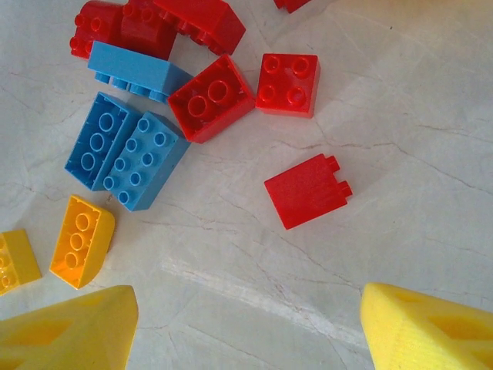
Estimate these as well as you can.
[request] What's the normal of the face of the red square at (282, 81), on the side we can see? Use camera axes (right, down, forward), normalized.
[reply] [-0.29, 0.07, -0.96]
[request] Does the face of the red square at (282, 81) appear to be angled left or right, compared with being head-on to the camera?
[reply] left
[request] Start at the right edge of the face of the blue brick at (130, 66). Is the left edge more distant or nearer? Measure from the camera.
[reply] more distant
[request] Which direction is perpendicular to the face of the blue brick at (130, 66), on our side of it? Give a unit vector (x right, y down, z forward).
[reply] [-0.33, 0.02, -0.95]
